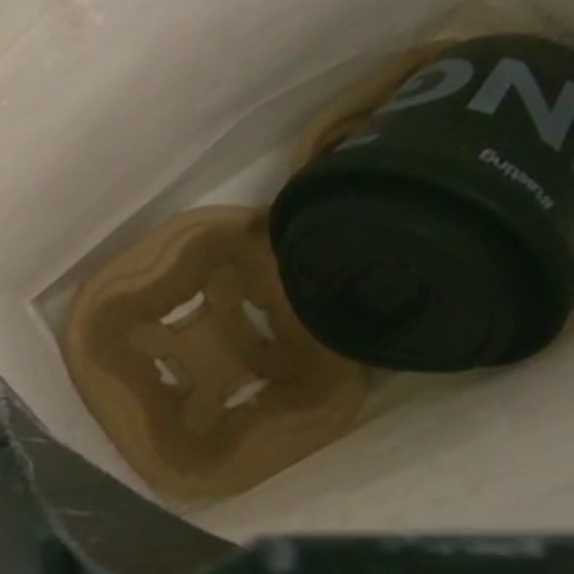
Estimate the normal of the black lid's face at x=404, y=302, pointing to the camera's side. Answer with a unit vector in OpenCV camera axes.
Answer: (-0.40, 0.58, -0.70)
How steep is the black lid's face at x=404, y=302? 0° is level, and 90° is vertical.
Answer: 52°.
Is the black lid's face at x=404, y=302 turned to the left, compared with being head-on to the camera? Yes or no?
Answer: Yes.
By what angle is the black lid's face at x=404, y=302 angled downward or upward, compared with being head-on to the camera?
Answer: 39° downward.
